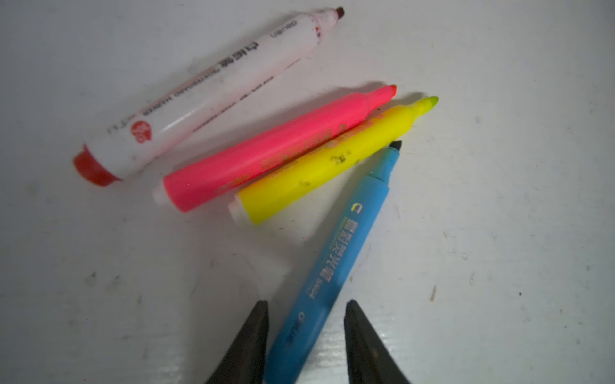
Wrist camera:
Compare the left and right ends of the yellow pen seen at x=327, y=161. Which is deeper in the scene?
Right.
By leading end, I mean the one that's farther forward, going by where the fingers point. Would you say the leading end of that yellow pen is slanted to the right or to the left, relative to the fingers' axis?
Right.
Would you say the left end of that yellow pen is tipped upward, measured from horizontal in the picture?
No.
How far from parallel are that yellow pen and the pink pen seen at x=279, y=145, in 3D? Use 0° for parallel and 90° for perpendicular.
2°.
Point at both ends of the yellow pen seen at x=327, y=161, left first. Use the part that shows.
x=233, y=217 and x=437, y=97
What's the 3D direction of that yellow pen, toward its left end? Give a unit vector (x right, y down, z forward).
(-0.84, 0.48, -0.26)
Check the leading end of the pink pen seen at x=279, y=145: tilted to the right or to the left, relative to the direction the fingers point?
Right.
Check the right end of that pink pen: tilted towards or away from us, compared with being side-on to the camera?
Away.
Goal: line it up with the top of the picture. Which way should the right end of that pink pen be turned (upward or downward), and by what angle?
Turn it down by 25°.
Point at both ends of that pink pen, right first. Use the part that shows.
x=397, y=89 and x=156, y=203
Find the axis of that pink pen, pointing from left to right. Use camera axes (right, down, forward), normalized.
(0.85, -0.45, 0.26)
